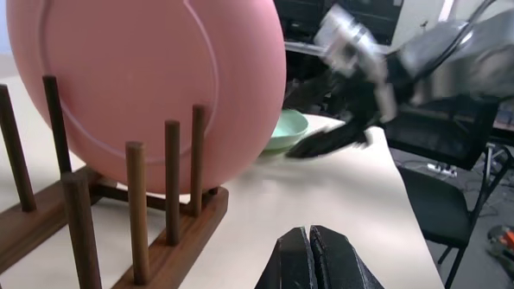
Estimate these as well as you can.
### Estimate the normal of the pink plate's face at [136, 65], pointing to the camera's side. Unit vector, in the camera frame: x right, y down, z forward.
(-0.24, 0.34, -0.91)

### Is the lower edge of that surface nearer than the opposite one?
no

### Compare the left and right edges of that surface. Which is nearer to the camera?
right

